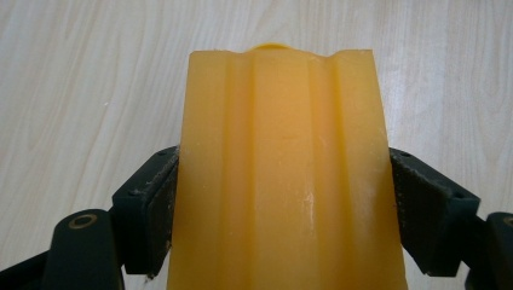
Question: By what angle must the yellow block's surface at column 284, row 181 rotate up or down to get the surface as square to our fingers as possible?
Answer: Turn it down by 31°.

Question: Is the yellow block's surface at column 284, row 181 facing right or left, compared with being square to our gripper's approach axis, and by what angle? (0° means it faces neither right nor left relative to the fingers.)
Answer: Left by 1°.

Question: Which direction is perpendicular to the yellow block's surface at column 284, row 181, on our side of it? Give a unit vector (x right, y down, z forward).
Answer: [-0.01, -0.24, -0.97]

